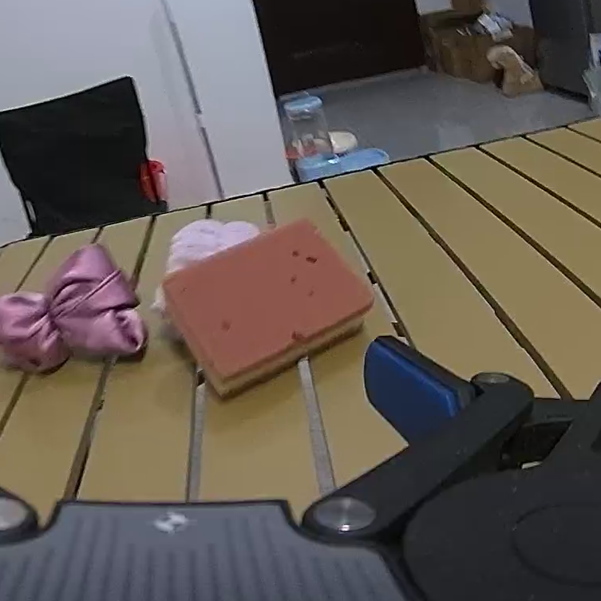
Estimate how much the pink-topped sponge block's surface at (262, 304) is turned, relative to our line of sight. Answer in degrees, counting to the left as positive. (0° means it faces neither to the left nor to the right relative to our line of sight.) -7
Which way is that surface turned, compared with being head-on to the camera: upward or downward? up
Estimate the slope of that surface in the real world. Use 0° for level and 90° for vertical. 34 degrees
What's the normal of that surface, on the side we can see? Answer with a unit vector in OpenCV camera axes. (0.15, -0.52, -0.84)
